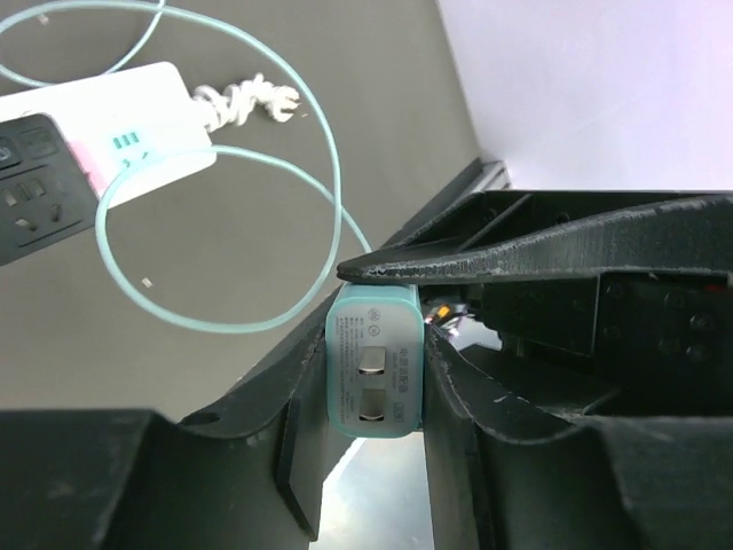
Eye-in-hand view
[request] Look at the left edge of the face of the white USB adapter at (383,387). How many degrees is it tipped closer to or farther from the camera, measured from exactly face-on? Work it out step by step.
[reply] Normal (right, down, forward): (-0.03, 0.17, -0.99)
Result: 0°
